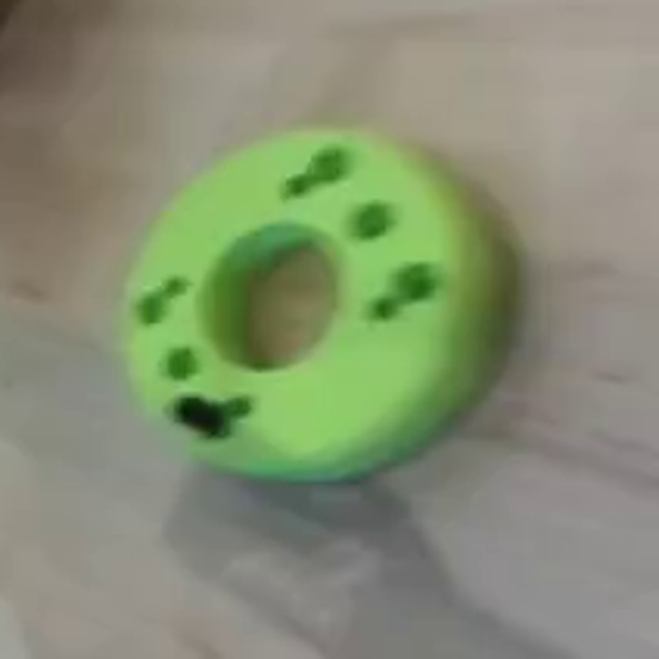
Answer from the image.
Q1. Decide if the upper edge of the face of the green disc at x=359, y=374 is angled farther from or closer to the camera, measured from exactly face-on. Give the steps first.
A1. Normal (right, down, forward): (-0.48, -0.23, -0.85)
Result: farther from the camera

